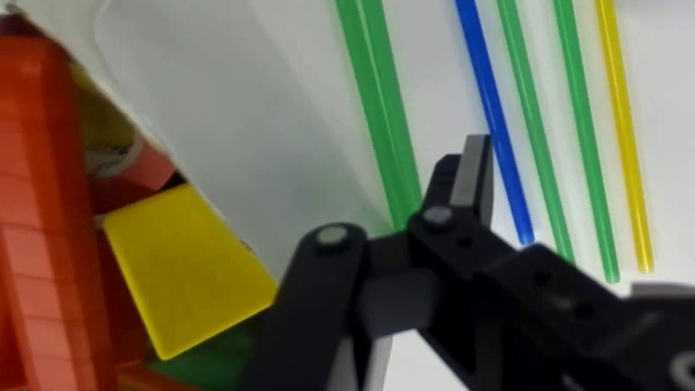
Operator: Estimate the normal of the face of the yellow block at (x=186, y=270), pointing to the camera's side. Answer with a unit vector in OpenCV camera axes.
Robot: (0.17, -0.05, -0.98)
